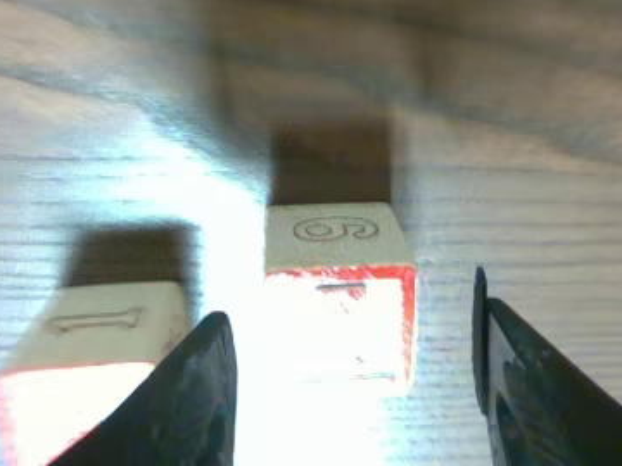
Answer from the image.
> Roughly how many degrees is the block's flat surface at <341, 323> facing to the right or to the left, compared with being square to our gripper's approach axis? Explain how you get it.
Normal (right, down, forward): (0.07, 0.36, -0.93)
Fingers: (0.06, -0.54, 0.84)
Result: to the right by 7 deg
